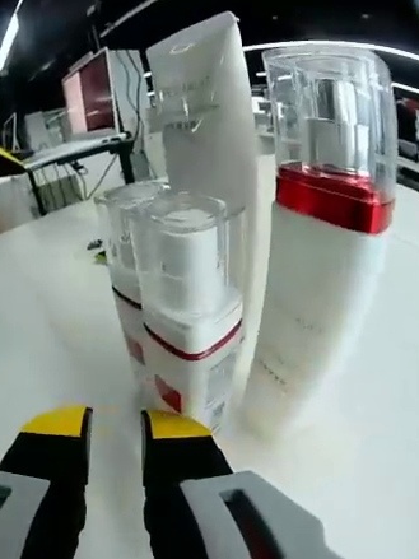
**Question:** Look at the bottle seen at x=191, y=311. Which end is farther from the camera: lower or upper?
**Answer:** lower

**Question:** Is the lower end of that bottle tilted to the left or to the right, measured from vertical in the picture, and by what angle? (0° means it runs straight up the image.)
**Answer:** 1° right

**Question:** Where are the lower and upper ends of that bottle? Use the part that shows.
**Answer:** x=187, y=431 and x=182, y=192

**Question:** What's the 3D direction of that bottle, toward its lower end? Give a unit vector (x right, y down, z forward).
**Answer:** (0.01, 0.91, 0.42)

